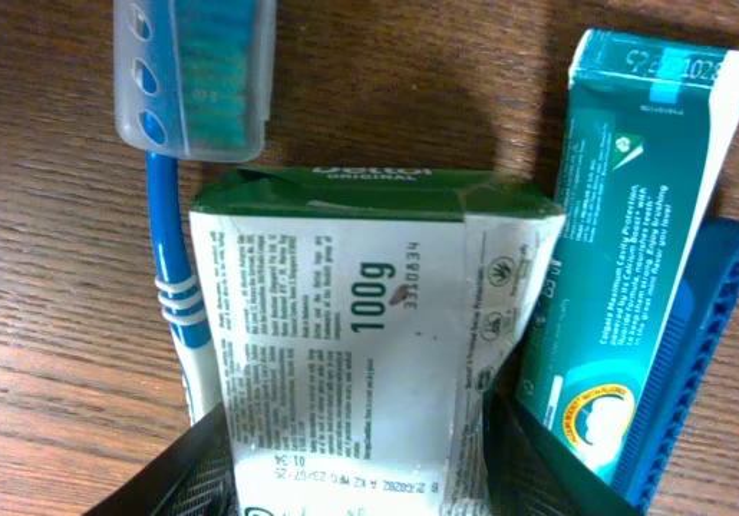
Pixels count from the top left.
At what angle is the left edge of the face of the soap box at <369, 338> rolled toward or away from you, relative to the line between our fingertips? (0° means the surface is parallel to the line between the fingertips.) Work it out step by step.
Normal (right, down, forward): [0.07, 0.34, -0.94]
Line between the fingertips: [1.00, 0.01, 0.04]
Result: toward by 2°
